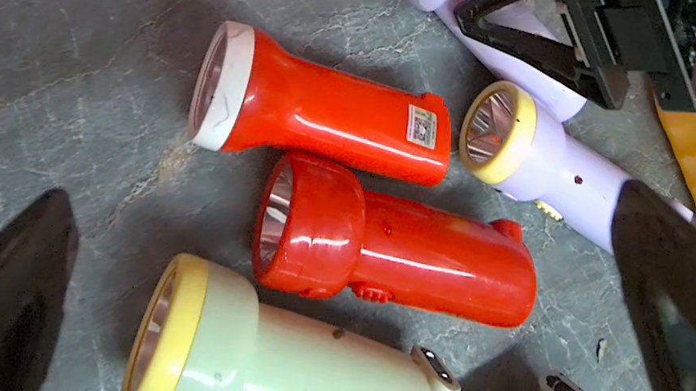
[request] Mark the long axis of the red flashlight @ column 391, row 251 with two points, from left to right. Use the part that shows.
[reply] column 258, row 214 and column 536, row 291
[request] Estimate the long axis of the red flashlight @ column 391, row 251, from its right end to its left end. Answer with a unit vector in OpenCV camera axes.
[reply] (-0.87, -0.22, -0.44)
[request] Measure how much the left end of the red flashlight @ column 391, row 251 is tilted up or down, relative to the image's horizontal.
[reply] 15° up
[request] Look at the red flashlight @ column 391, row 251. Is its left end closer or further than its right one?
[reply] closer
